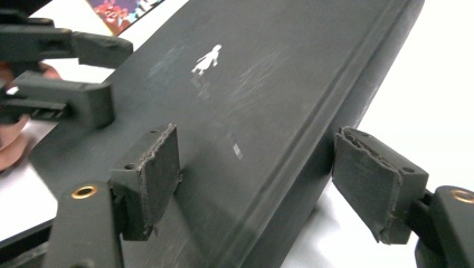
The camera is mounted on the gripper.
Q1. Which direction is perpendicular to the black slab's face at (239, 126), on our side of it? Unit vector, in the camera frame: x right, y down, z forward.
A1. x=-0.28, y=-0.50, z=-0.82

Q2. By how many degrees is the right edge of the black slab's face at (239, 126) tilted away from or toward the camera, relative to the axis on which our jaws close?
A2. 17° toward the camera.

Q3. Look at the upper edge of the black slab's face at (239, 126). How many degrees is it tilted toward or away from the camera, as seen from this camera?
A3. 33° away from the camera.

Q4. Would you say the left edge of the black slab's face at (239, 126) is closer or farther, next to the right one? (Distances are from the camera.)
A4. Farther.

